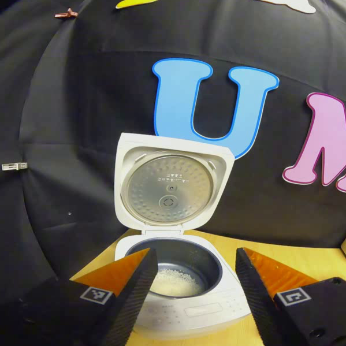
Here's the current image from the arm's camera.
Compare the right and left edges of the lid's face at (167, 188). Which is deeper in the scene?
the right edge
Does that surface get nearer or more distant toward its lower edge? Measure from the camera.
more distant
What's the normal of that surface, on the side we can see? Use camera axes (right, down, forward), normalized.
(0.19, 0.46, -0.87)
